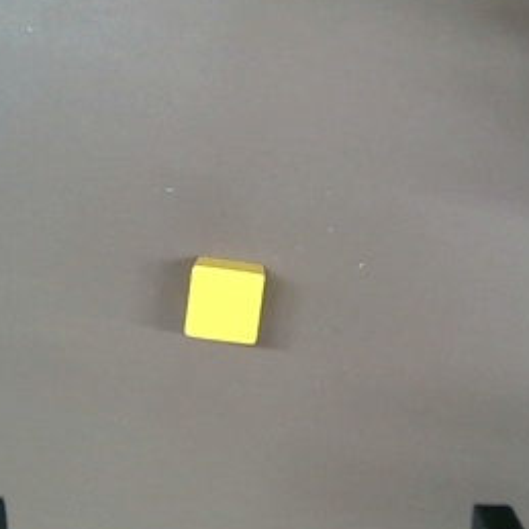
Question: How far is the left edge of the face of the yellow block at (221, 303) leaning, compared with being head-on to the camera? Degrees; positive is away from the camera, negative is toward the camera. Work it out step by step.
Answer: Normal (right, down, forward): x=0.01, y=0.17, z=-0.99
Result: 3

